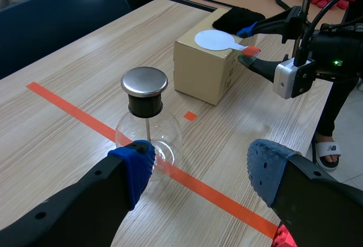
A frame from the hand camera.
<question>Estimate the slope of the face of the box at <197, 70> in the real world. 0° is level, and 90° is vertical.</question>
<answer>86 deg</answer>
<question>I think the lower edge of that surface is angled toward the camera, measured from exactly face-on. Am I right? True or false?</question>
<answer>false</answer>
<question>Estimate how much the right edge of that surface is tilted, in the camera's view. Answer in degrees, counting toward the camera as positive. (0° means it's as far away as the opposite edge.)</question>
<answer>32</answer>
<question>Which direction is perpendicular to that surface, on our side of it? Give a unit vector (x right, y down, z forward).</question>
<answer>[-0.53, 0.58, -0.62]</answer>
